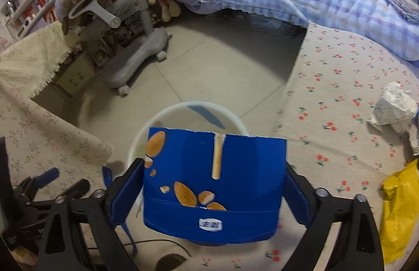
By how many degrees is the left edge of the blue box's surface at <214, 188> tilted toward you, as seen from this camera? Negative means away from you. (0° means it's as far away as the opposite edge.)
-1
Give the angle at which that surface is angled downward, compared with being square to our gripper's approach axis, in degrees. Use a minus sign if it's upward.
-33
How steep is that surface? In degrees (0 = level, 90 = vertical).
21°.
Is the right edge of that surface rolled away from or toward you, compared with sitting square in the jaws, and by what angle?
Toward by 3°.
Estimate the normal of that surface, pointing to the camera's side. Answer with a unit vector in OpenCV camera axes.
(-0.05, -0.19, -0.98)
